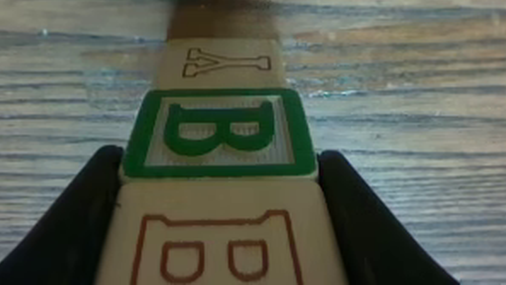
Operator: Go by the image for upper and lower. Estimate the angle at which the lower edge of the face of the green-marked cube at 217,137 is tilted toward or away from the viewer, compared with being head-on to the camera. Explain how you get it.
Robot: Normal (right, down, forward): [0.04, -0.82, -0.57]
Result: 55 degrees toward the viewer
